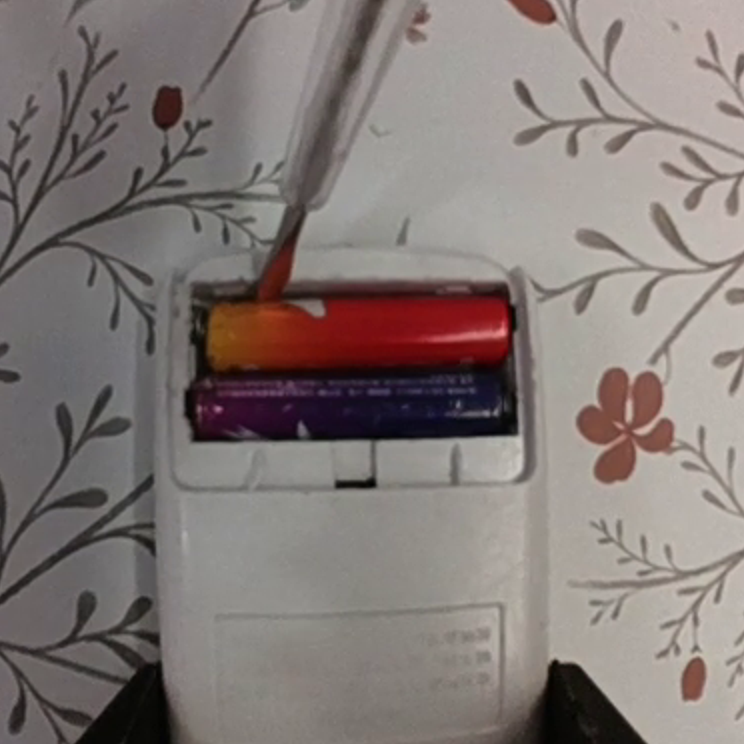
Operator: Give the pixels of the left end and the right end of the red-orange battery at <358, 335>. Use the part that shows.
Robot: <205, 341> and <511, 330>
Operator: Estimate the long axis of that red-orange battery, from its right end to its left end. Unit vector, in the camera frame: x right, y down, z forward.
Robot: x=-0.99, y=0.04, z=-0.10
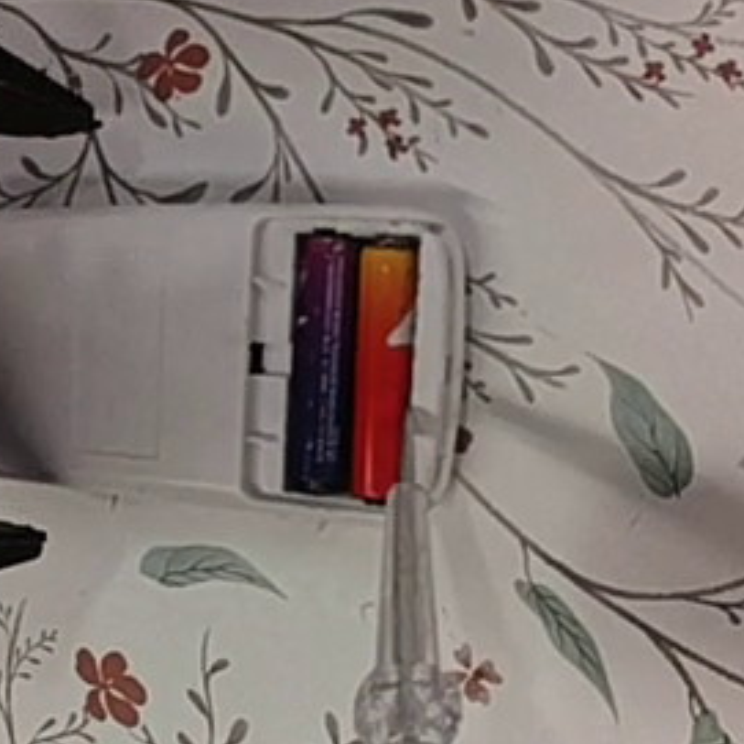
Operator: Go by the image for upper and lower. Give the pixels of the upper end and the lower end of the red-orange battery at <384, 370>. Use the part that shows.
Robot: <394, 238> and <375, 501>
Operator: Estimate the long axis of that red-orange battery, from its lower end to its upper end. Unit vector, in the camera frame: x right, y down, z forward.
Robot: x=0.07, y=-1.00, z=-0.04
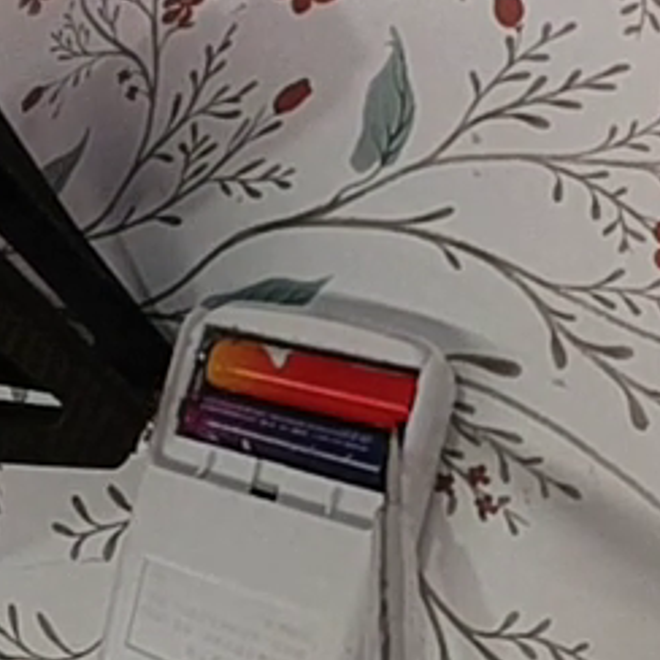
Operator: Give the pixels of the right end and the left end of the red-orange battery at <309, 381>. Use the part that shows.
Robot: <412, 405> and <206, 358>
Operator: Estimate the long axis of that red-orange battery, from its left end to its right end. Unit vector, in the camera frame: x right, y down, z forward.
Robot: x=0.87, y=0.17, z=-0.47
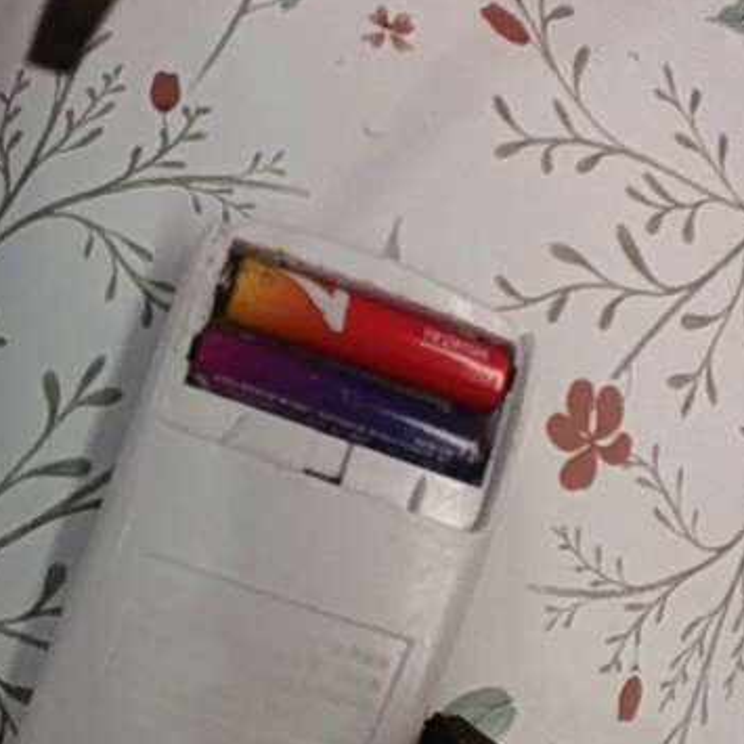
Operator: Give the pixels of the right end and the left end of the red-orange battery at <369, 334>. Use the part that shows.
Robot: <508, 388> and <229, 284>
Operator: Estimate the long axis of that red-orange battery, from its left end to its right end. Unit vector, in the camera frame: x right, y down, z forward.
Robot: x=0.92, y=0.33, z=0.19
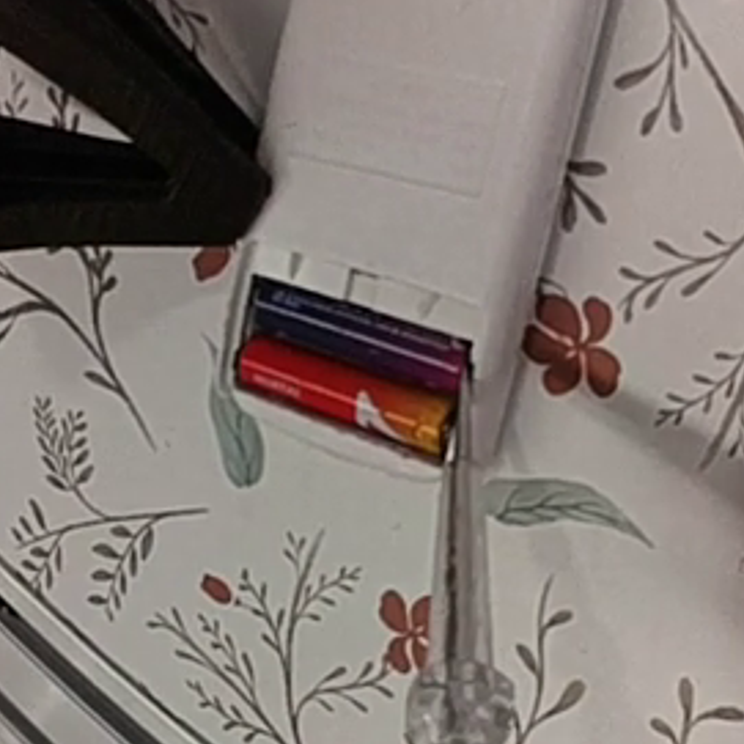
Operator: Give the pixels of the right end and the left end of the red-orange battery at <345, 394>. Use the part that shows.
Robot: <450, 434> and <239, 353>
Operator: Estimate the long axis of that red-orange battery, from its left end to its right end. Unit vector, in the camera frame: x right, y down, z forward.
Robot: x=0.84, y=0.31, z=-0.44
